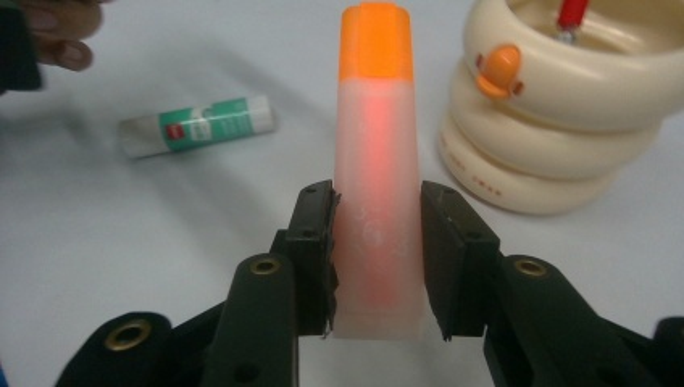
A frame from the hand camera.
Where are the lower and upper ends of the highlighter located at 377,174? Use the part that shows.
378,339 and 375,1
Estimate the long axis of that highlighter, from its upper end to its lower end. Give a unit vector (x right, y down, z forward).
[-0.02, 0.96, -0.27]
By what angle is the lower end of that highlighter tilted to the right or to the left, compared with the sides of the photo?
1 degree right
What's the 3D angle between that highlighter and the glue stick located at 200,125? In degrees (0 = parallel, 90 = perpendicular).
74 degrees
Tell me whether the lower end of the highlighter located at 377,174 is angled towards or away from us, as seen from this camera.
towards
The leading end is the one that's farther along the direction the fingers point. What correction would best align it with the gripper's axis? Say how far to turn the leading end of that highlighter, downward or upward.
turn it 56 degrees down
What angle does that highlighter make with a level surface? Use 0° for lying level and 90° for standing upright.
20 degrees
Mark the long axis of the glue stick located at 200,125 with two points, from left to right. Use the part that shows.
120,142 and 271,111
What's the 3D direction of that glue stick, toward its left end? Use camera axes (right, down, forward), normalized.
[-0.96, 0.23, -0.15]
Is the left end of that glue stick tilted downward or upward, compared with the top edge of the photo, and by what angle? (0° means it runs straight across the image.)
12 degrees down
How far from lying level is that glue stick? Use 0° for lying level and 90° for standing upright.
0 degrees
